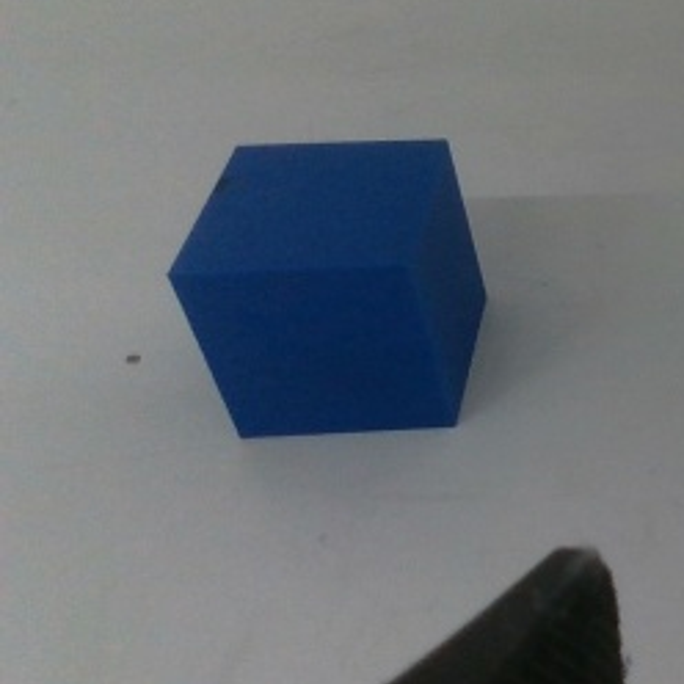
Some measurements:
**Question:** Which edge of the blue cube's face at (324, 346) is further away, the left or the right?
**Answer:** left

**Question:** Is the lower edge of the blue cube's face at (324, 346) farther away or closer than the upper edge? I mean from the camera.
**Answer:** farther away

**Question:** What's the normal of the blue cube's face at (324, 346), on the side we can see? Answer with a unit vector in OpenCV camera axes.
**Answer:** (-0.18, 0.68, -0.71)

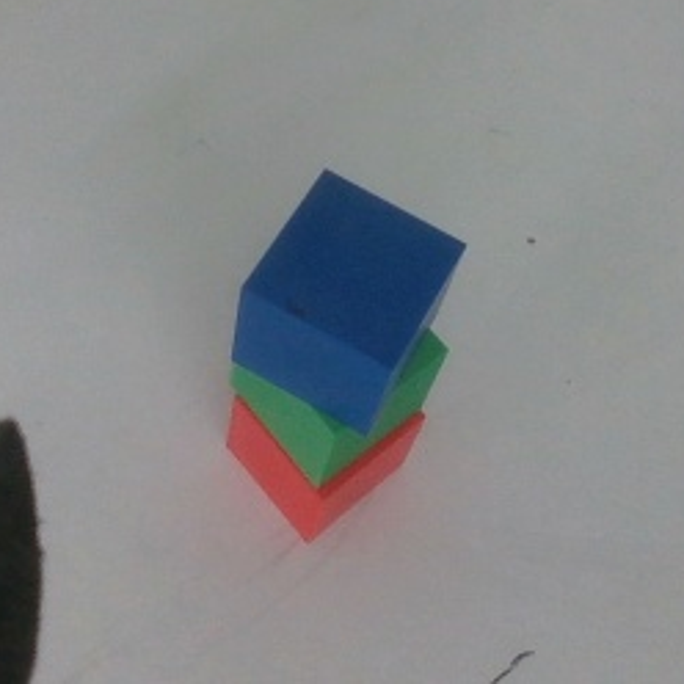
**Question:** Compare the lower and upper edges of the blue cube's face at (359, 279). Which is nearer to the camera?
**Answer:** lower

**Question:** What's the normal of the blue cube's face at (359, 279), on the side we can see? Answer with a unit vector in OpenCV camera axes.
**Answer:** (0.06, -0.44, -0.89)

